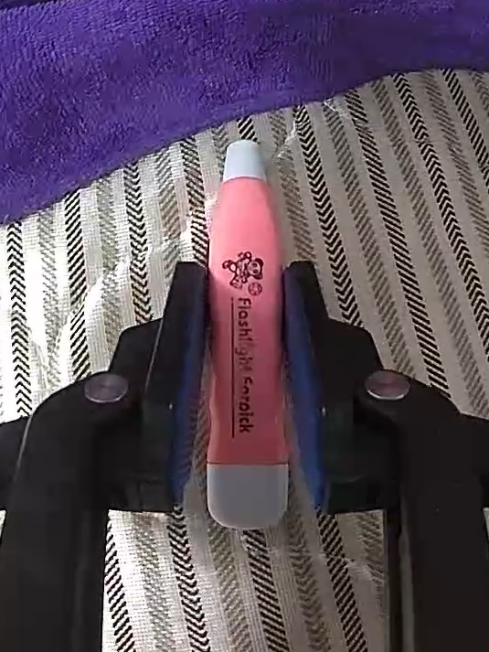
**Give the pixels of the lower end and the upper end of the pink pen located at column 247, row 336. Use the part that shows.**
column 249, row 529 and column 244, row 141

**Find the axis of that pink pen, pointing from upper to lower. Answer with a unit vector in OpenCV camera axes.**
x=0.01, y=0.98, z=-0.20

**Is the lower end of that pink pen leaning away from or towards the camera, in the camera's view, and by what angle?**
towards the camera by 12 degrees

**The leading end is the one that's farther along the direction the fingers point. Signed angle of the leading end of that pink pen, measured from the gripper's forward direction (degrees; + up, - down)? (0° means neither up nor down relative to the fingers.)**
44

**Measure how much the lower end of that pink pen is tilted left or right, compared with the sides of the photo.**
right by 1 degree

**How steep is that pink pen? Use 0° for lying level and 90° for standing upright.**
1 degree

